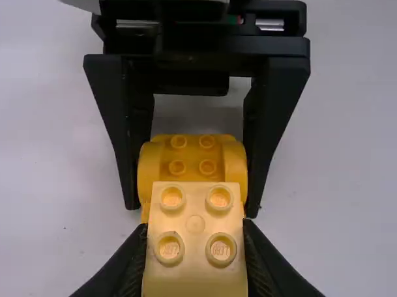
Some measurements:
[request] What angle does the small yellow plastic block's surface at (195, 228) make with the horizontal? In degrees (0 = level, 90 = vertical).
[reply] 4 degrees
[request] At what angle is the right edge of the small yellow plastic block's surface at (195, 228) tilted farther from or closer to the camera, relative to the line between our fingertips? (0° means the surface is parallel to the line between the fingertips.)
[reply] 1 degree closer to the camera
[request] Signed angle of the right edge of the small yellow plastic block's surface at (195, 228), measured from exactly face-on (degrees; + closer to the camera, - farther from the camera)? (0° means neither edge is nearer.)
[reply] 2
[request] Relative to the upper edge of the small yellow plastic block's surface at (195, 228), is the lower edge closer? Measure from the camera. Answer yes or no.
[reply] yes
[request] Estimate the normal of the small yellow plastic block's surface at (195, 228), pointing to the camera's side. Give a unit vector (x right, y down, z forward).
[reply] x=-0.02, y=-0.47, z=-0.88
